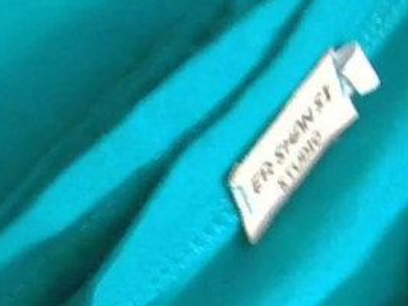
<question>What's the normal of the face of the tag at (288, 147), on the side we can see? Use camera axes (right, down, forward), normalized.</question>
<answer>x=0.78, y=0.00, z=-0.62</answer>
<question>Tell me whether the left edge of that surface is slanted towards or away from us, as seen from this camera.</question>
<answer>Towards</answer>
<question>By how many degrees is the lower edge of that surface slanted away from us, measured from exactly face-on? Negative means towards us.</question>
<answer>0</answer>
